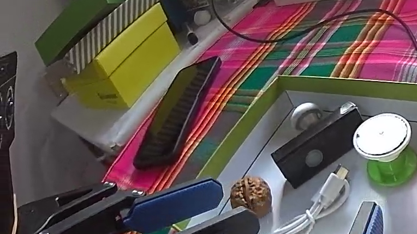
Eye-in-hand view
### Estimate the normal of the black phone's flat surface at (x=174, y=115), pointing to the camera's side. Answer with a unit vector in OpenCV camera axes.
[-0.57, -0.67, -0.48]

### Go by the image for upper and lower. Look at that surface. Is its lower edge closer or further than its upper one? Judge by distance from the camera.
Closer.

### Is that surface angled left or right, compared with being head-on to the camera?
Left.

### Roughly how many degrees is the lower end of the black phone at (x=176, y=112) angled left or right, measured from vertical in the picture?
28° left.

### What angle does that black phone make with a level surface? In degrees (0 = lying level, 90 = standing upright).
3°.

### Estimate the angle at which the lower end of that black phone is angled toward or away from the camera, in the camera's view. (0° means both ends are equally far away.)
34° toward the camera.

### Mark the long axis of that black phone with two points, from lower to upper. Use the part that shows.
(x=146, y=175) and (x=212, y=52)

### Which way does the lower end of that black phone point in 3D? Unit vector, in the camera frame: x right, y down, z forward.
[-0.38, 0.73, -0.58]

